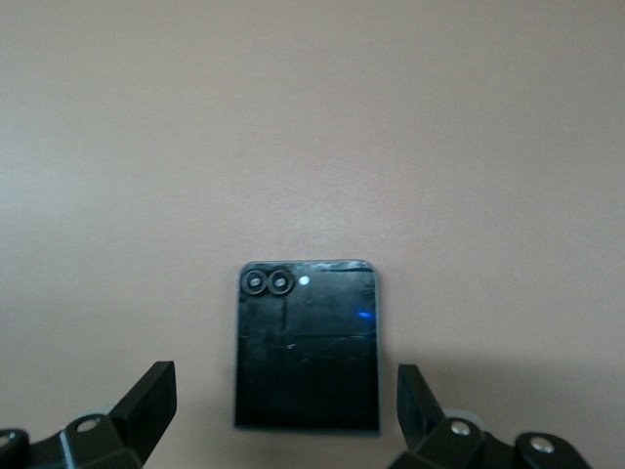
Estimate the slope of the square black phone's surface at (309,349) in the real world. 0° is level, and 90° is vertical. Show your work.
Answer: Normal (right, down, forward): [-0.15, -0.15, -0.98]
Up: [-0.14, -0.16, -0.98]
Result: 1°
